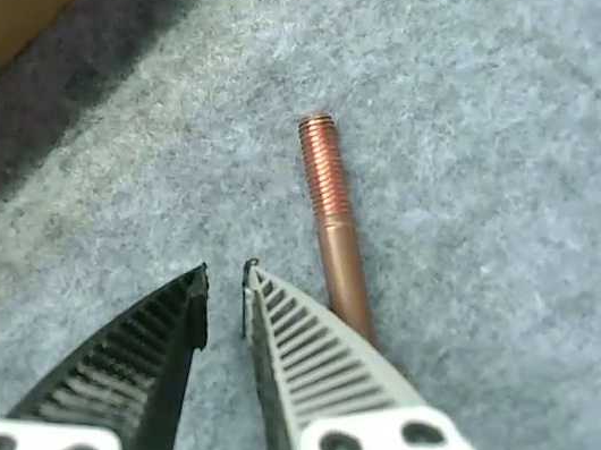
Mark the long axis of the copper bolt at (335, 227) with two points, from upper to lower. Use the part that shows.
(313, 114) and (359, 346)

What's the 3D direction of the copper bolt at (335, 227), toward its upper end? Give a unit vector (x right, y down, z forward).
(-0.18, -0.98, 0.07)

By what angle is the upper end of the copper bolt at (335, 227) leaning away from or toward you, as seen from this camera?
3 deg away from me

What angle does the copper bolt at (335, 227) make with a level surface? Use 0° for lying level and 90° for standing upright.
1 deg

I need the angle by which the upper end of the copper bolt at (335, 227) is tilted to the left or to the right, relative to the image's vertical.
11 deg to the left

